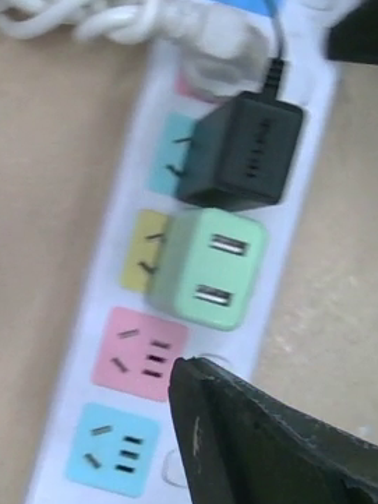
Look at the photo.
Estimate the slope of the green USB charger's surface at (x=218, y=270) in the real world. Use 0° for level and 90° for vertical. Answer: 1 degree
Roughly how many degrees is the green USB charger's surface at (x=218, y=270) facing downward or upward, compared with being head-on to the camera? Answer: 2 degrees downward
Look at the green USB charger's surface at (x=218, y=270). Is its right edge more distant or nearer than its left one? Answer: more distant
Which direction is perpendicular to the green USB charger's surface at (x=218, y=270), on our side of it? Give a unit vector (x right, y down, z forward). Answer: [0.26, 0.01, -0.97]
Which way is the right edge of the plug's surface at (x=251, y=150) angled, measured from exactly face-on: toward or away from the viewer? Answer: away from the viewer
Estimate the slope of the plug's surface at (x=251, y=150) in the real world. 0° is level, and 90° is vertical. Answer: 1 degree
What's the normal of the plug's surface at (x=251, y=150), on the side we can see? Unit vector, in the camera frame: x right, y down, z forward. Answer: [0.28, 0.00, -0.96]
